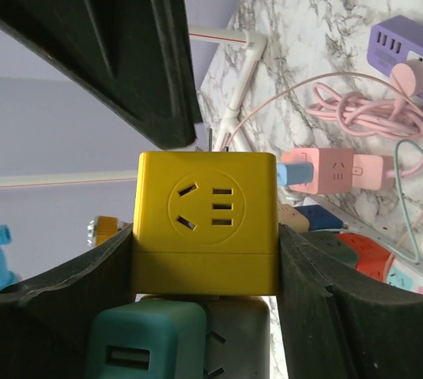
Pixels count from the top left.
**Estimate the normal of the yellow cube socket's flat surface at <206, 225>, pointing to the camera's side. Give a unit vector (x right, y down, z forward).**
[-0.05, -0.27, -0.96]

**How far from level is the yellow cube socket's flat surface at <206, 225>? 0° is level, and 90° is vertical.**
67 deg

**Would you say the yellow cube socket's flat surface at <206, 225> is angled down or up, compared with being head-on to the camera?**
up

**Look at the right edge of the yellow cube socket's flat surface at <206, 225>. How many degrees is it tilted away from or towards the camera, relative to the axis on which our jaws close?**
0 deg

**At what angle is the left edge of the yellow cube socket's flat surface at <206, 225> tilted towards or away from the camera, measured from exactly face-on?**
away by 4 deg

